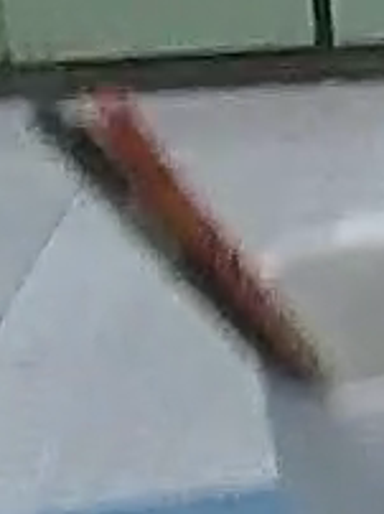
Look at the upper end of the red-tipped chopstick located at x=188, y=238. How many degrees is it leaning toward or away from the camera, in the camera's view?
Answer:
44 degrees toward
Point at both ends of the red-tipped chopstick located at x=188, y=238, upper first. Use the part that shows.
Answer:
x=59, y=87 and x=321, y=387
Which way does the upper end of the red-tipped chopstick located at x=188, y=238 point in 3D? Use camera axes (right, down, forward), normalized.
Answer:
x=-0.49, y=-0.54, z=-0.69
